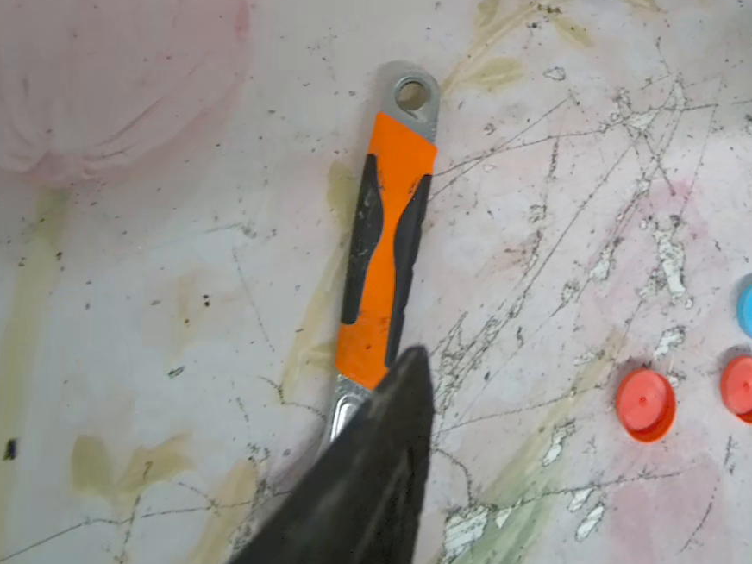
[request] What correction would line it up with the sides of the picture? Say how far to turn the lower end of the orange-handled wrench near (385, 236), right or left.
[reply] turn it 10 deg right
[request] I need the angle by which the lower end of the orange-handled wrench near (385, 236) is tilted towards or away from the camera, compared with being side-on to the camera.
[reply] 1 deg away
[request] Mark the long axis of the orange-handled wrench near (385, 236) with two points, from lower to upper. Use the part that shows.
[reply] (350, 439) and (414, 65)
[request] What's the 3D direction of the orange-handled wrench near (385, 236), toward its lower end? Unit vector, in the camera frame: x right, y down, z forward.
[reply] x=-0.12, y=0.99, z=0.07
